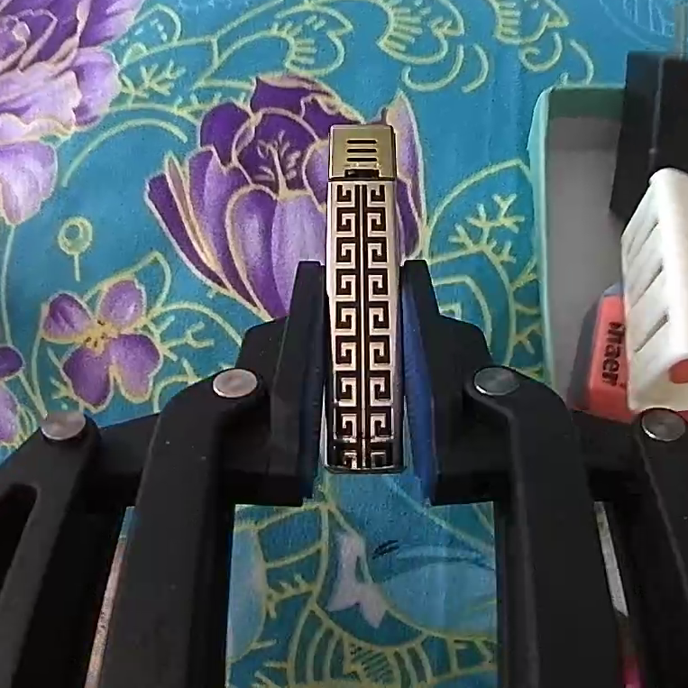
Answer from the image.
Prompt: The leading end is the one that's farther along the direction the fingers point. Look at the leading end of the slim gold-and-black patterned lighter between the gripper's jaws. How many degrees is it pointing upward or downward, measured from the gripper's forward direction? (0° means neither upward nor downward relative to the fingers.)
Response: up by 47 degrees

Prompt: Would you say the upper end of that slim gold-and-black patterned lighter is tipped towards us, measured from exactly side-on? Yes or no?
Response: no

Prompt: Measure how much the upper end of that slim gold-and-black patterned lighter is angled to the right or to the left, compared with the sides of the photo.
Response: left by 1 degree

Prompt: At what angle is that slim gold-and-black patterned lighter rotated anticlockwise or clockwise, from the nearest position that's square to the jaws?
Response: anticlockwise by 1 degree

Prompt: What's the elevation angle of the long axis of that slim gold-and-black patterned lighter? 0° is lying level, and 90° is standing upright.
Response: 5 degrees

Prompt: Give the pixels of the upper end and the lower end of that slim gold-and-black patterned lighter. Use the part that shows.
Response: (361, 125) and (366, 473)

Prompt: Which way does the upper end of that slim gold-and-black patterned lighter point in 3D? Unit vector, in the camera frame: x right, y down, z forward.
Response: (0.00, -0.99, 0.12)

